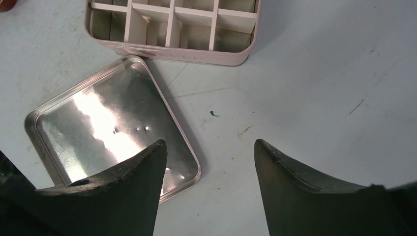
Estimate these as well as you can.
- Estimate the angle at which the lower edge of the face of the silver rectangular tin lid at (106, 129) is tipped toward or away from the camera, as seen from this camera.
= 6° away
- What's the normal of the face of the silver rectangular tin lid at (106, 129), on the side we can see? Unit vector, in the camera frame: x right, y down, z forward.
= x=-0.06, y=0.04, z=-1.00
